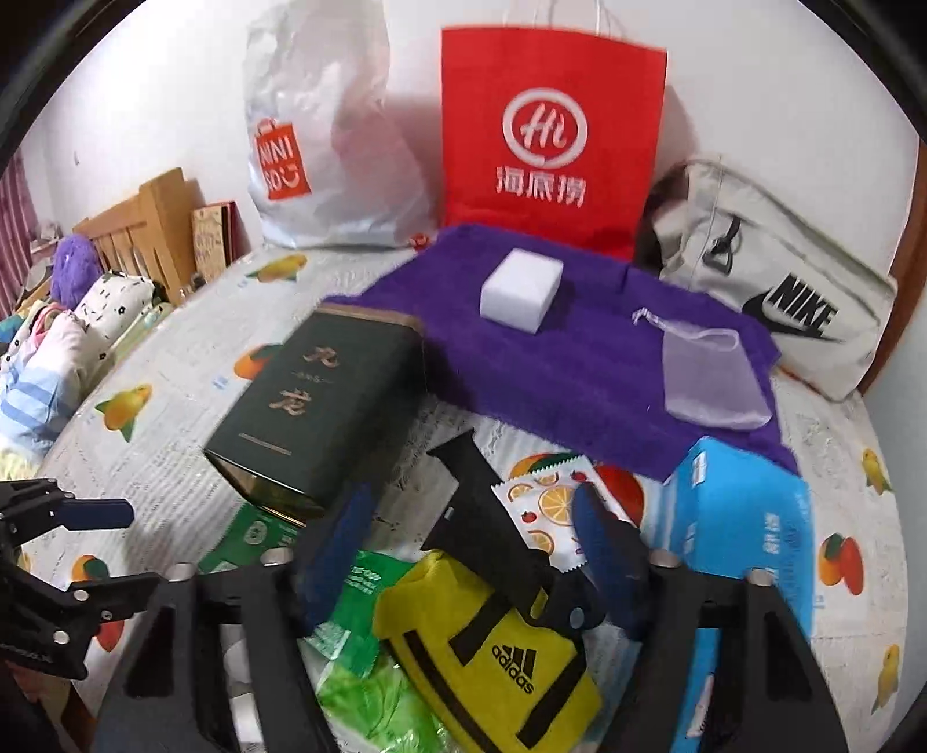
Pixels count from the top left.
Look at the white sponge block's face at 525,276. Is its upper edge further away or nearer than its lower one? Further away
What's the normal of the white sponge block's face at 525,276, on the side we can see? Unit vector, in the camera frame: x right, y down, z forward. x=0.02, y=-0.66, z=-0.75
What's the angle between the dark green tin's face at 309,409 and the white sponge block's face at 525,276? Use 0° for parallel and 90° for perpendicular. 3 deg
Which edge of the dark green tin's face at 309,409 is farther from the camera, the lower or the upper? The upper edge
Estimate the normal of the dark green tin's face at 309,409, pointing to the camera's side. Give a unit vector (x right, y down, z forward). x=0.02, y=-0.70, z=-0.71
